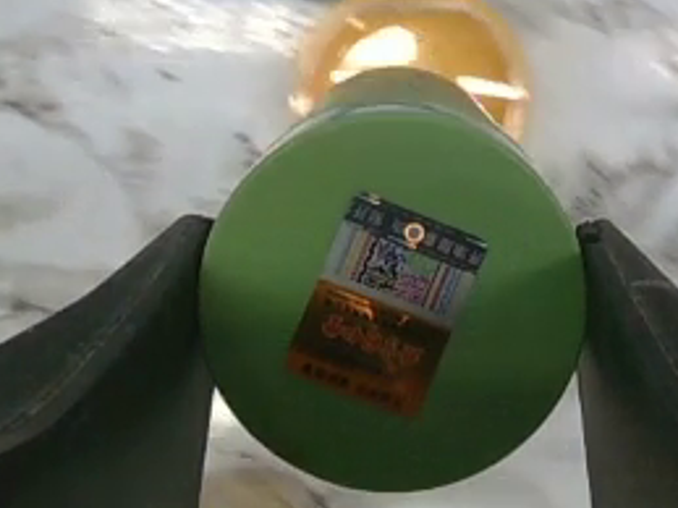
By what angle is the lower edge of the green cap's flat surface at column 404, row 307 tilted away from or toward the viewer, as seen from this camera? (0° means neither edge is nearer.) 16 deg away from the viewer
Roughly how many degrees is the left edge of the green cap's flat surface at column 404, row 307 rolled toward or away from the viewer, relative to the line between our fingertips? 4 deg toward the viewer
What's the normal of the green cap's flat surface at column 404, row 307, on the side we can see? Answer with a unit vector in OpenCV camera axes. (-0.04, 0.23, -0.97)
